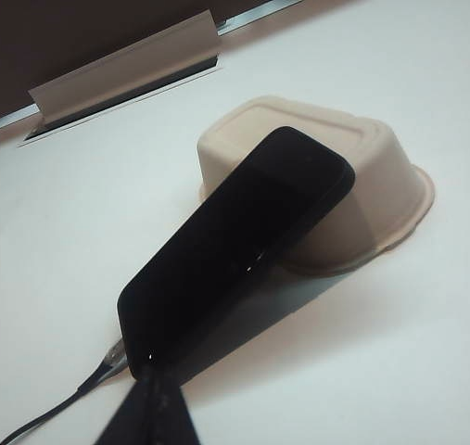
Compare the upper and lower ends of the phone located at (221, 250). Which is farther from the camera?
Lower
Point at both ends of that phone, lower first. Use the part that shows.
(119, 360) and (323, 141)
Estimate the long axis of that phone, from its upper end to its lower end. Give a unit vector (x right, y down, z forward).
x=-0.68, y=0.73, z=0.08
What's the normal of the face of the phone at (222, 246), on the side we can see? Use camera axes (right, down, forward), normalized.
x=-0.60, y=-0.50, z=-0.63
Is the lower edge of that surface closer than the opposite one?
Yes
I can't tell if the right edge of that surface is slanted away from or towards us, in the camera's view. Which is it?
Towards
